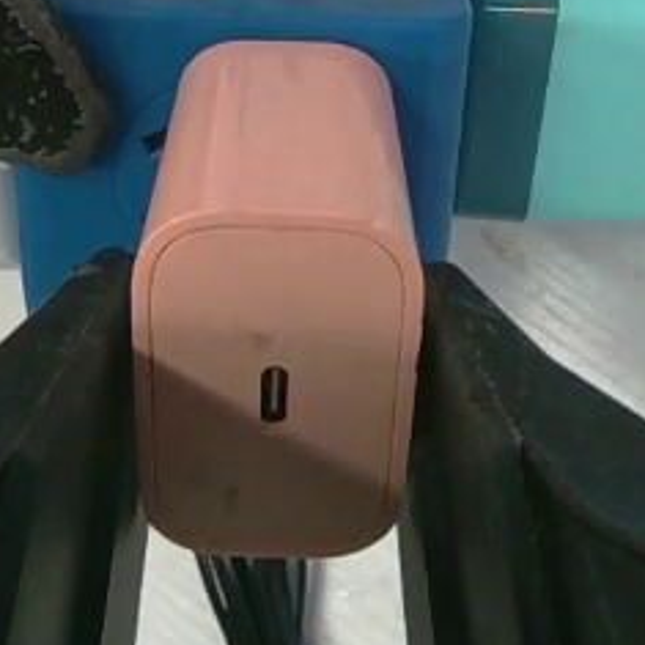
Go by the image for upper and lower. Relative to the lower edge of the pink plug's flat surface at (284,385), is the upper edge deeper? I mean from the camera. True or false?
false
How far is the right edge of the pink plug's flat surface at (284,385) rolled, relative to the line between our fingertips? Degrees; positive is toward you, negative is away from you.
0
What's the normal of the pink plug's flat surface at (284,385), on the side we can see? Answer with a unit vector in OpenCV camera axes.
[0.02, 0.46, -0.89]
